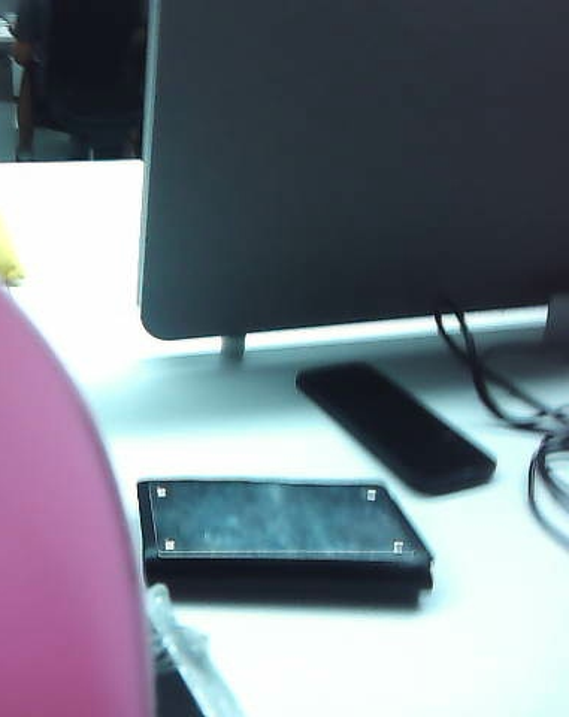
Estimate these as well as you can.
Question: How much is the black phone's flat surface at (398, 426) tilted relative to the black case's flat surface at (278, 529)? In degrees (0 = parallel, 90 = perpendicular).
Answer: 3 degrees

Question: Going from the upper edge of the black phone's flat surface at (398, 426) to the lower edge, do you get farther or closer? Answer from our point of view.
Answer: closer

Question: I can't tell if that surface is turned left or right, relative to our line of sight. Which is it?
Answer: right

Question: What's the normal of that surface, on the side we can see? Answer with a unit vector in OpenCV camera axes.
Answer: (0.11, -0.87, -0.47)

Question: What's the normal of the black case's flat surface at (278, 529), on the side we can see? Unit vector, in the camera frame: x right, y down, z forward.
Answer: (0.15, -0.85, -0.51)

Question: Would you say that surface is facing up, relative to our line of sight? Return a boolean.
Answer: true

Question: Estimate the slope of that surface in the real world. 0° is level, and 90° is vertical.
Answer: 2 degrees

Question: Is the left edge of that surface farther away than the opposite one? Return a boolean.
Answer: false

